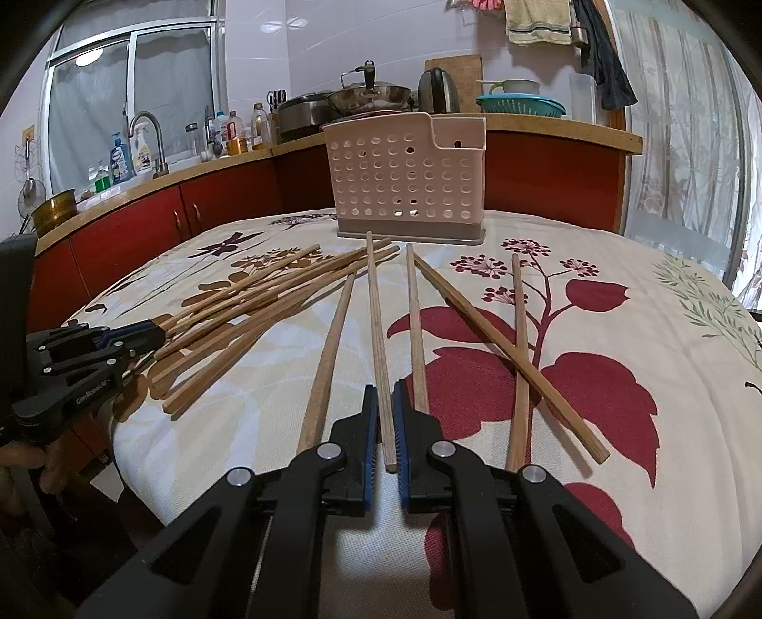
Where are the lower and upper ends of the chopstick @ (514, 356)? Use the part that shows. (605, 459) and (412, 257)
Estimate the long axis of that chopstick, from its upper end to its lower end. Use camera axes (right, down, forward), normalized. (0.23, 0.44, -0.87)
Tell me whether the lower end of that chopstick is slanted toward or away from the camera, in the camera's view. Toward
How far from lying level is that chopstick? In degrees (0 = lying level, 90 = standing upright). 3°
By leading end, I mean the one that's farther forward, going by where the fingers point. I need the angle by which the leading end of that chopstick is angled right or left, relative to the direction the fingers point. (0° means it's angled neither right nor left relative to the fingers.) Left by 14°
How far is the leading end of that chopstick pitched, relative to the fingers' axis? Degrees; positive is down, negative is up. -15
